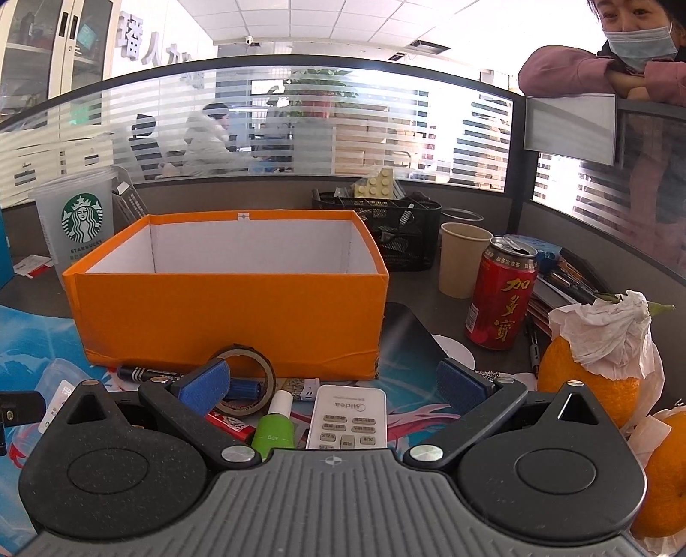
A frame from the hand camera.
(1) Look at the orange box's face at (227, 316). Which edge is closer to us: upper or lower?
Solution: the upper edge
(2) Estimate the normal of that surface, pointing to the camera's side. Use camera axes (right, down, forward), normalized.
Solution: (0.12, 0.41, -0.91)
